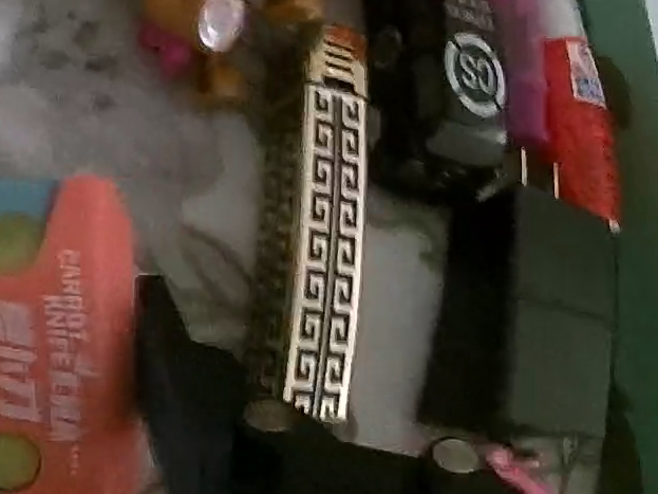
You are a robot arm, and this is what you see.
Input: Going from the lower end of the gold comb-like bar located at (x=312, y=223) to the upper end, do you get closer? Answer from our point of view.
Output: No.
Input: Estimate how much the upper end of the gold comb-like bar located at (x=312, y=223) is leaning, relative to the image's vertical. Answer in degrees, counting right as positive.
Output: 3
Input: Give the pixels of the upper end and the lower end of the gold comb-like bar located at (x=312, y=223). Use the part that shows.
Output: (x=314, y=24) and (x=290, y=419)
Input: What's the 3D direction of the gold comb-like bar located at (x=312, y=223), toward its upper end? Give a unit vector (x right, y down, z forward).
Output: x=0.05, y=-0.98, z=0.22
